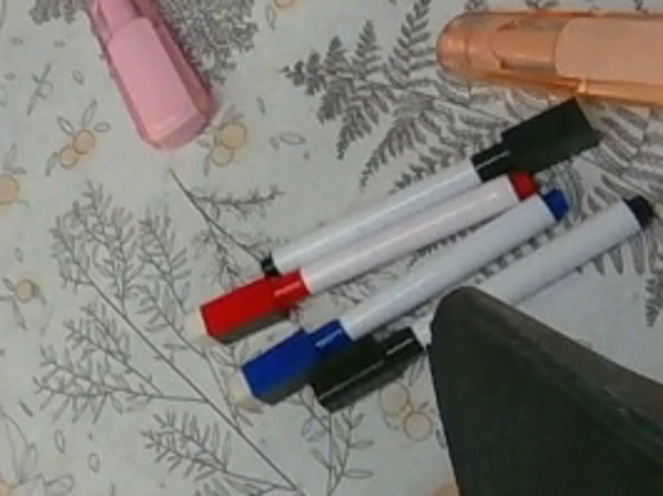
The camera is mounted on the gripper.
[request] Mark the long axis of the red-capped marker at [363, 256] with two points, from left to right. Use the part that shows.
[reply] [203, 328] and [531, 180]
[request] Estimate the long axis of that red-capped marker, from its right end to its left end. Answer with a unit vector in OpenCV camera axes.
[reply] [-0.89, 0.42, 0.17]
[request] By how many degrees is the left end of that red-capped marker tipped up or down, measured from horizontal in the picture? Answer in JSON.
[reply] {"direction": "down", "degrees": 24}
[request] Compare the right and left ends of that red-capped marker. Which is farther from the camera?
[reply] left
